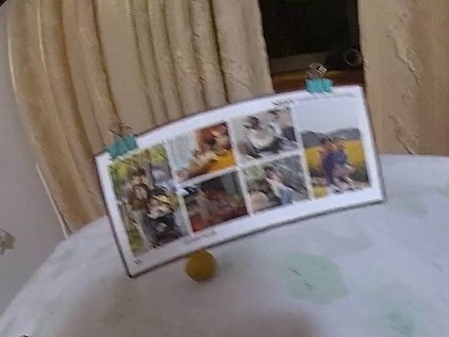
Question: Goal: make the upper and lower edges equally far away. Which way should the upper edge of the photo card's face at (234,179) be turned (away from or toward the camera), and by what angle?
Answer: Turn it 3 degrees toward the camera

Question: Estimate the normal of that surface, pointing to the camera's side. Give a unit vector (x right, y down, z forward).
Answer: x=-0.04, y=-0.09, z=-0.99

